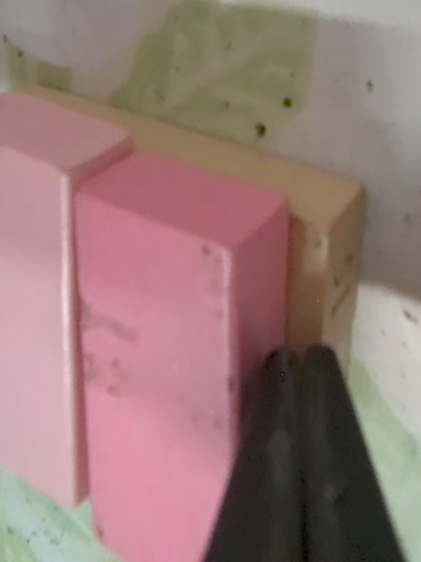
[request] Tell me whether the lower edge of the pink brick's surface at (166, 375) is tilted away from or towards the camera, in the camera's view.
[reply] away
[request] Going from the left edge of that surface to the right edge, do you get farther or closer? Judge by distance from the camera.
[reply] closer
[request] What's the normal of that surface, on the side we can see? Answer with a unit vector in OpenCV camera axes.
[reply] x=-0.55, y=0.48, z=-0.68
